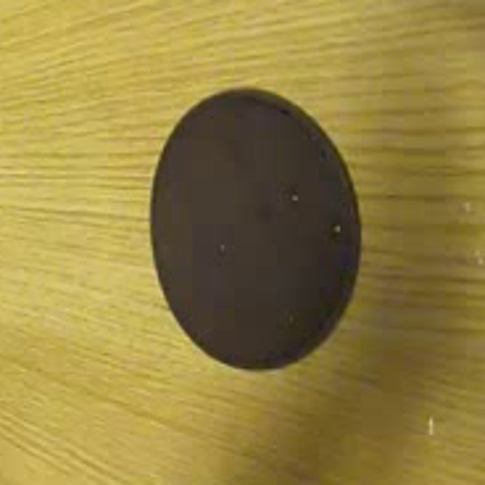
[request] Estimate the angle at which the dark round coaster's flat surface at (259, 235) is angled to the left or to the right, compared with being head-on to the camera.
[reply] 33° to the left.
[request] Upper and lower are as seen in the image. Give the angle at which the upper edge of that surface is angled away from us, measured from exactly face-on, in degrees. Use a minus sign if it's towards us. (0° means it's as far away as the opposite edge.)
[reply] -2
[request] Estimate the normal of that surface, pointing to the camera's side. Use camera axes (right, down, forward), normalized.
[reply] [-0.56, 0.04, -0.83]
